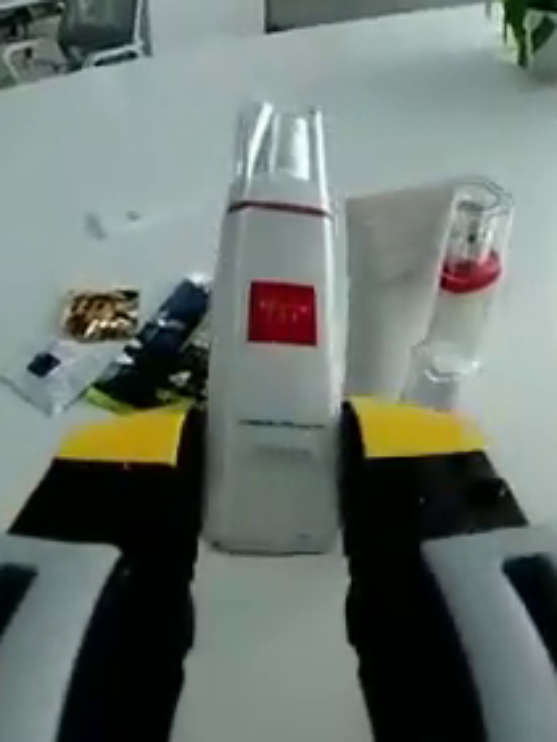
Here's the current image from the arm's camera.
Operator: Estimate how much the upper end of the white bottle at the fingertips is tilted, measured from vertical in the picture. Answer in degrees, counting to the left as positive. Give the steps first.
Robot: Ends: upper x=286, y=105; lower x=264, y=554
Result: -3
